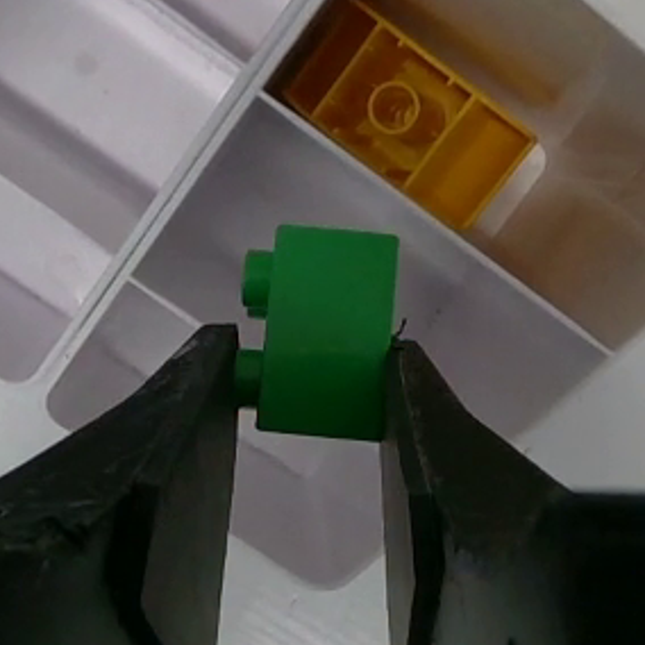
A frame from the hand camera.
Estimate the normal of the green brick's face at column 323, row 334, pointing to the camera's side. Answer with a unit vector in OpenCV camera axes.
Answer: [-0.02, -0.12, -0.99]
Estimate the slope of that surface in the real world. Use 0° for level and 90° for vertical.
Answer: 21 deg
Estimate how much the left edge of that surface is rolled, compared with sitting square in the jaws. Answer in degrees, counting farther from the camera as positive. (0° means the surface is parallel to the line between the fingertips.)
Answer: 0
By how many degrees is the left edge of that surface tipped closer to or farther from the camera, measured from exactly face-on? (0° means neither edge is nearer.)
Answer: 1 deg farther from the camera
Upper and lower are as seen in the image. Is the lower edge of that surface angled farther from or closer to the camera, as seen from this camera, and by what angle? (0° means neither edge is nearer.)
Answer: 6 deg closer to the camera
